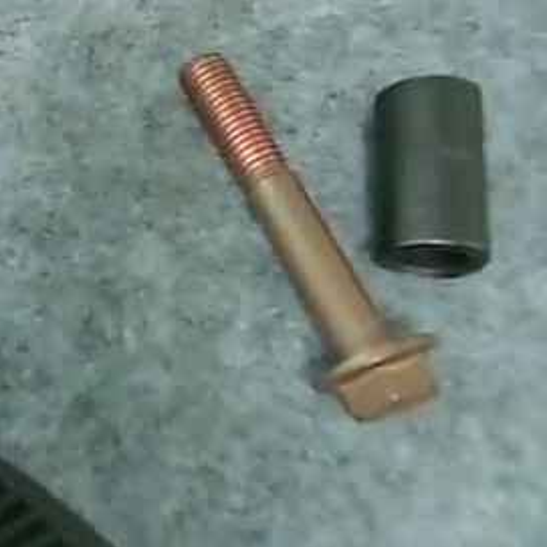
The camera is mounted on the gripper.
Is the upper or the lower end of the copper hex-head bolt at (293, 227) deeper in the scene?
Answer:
upper
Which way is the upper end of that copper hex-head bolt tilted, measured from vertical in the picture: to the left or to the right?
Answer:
left
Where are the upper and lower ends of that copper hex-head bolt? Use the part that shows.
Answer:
(199, 56) and (396, 410)
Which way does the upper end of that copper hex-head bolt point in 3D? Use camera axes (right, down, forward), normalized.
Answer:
x=-0.42, y=-0.87, z=0.26
